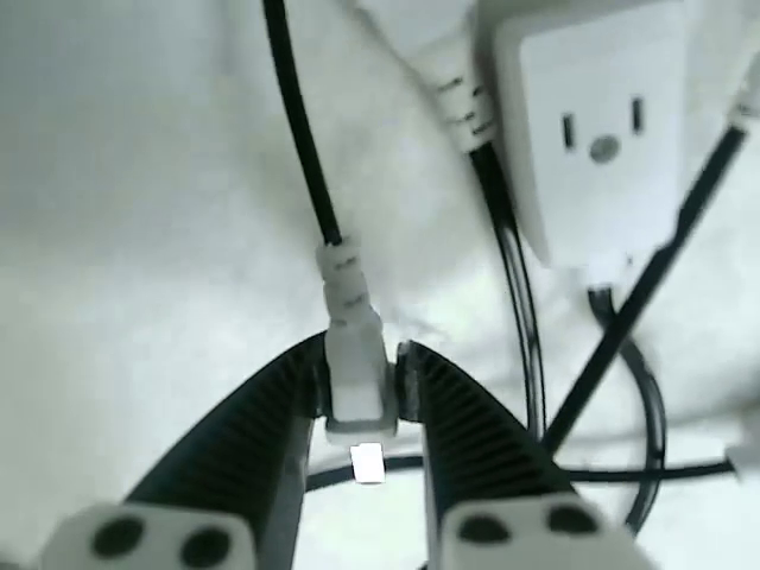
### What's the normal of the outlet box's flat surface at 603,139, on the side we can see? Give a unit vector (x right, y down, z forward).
x=0.00, y=0.48, z=-0.88

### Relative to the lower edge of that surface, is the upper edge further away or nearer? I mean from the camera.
nearer

